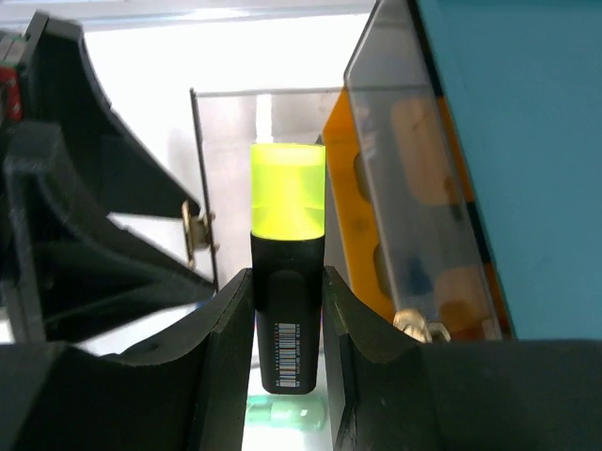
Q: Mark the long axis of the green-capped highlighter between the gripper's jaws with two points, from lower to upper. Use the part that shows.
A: (286,394) and (289,144)
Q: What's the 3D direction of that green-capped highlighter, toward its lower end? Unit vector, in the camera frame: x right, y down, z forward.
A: x=-0.02, y=0.94, z=0.33
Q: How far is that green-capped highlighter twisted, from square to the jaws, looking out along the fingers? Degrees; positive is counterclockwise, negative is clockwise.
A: -2
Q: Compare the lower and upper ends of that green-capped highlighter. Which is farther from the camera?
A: The lower end
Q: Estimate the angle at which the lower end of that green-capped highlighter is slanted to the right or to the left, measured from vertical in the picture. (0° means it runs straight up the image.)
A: 1° to the left
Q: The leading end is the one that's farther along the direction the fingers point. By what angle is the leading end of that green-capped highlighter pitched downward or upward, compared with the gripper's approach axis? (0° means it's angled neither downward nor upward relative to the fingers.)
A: 59° upward
